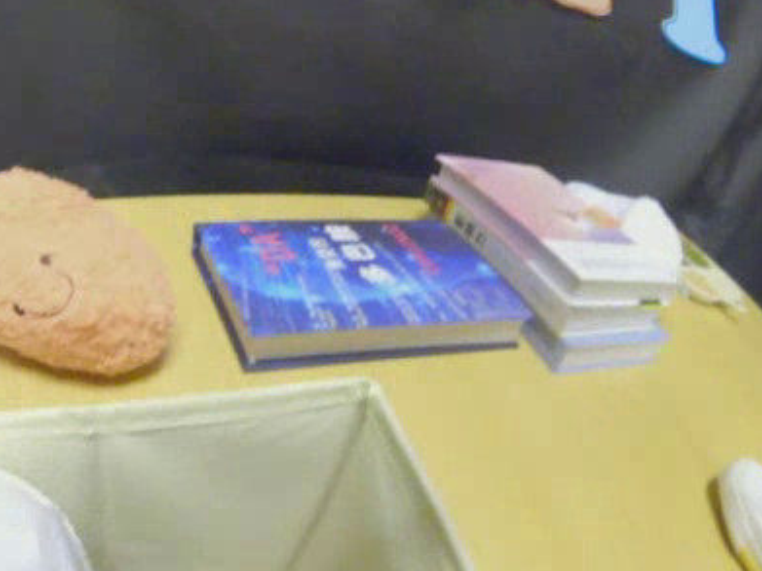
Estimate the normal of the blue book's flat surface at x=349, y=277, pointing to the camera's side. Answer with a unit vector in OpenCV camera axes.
(0.28, -0.80, -0.54)
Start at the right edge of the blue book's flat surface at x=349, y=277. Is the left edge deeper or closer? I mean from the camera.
Closer
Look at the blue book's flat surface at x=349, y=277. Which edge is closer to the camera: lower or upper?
The lower edge
